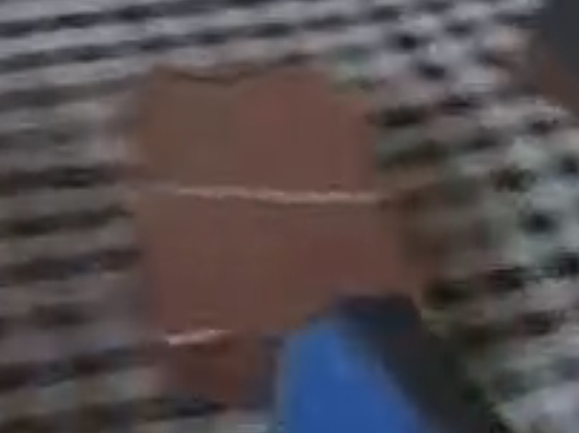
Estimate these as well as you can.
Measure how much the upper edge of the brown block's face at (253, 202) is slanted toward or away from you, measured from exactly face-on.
47° away.
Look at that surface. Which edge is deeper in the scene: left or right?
Right.
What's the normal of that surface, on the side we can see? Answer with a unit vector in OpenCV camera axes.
x=0.23, y=-0.70, z=-0.67
